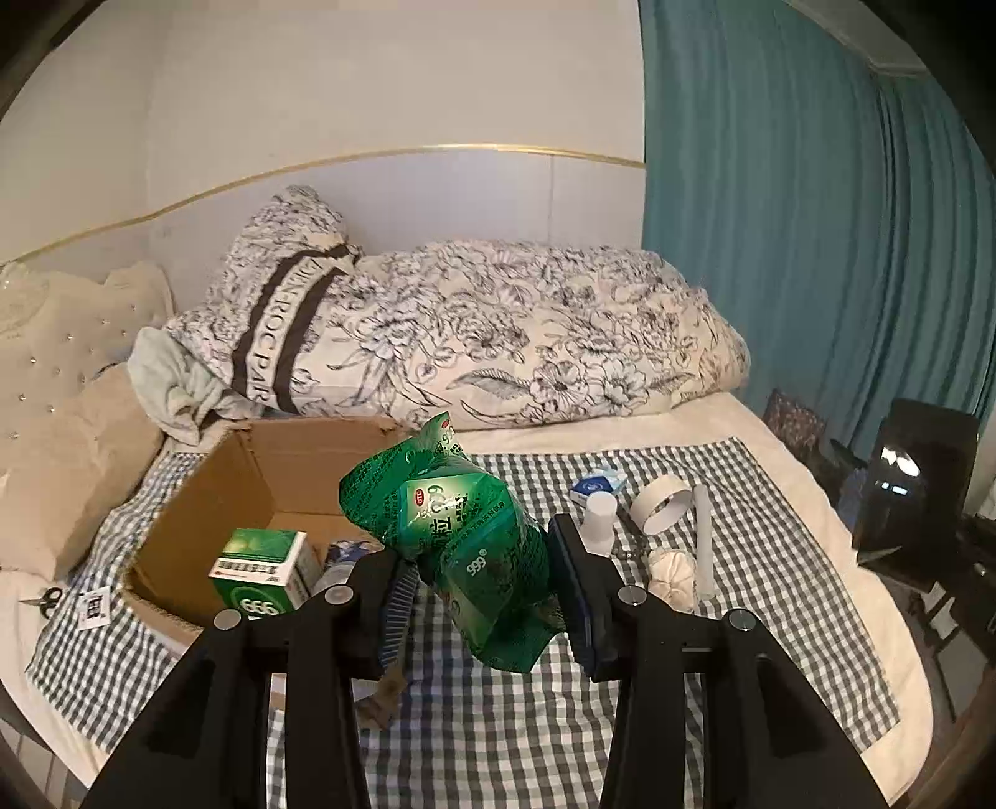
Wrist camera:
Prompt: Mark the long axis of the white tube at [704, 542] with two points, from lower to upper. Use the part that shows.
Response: [704, 600] and [700, 484]

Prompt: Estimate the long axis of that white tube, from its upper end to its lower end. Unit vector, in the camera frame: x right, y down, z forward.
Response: [-0.34, 0.49, -0.80]

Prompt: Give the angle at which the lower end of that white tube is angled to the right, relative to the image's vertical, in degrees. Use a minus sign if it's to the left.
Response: 2

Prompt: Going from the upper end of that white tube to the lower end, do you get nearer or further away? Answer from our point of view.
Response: nearer

